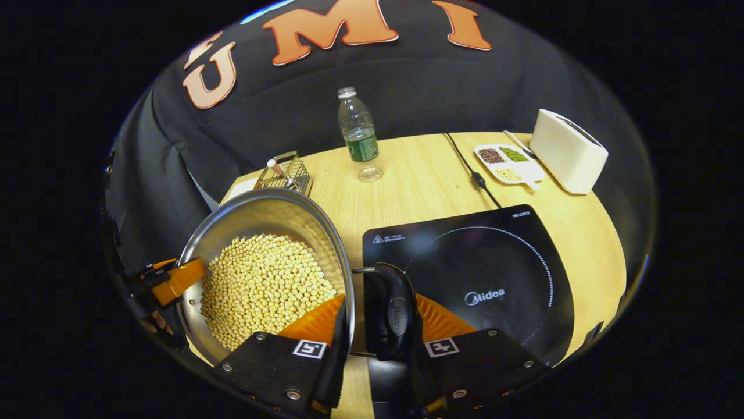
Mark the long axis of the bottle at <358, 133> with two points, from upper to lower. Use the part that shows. <345, 87> and <371, 181>
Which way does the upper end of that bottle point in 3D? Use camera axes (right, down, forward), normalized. (-0.20, -0.73, -0.65)
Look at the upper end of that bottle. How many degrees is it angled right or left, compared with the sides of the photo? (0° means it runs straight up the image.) 16° left
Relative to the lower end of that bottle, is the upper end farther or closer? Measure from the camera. closer
